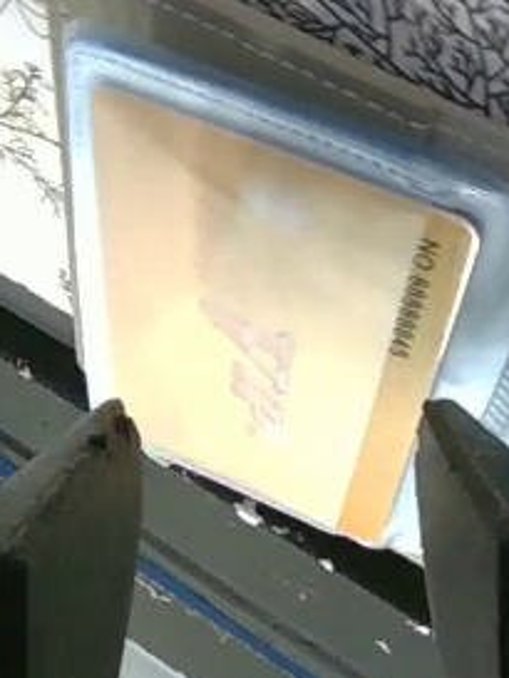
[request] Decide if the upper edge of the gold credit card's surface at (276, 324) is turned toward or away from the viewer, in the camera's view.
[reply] toward
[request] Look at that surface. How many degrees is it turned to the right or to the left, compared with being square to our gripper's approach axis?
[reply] left by 23 degrees
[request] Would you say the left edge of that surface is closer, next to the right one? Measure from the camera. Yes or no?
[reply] no
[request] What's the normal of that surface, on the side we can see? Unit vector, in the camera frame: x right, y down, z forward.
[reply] [-0.41, 0.70, -0.59]
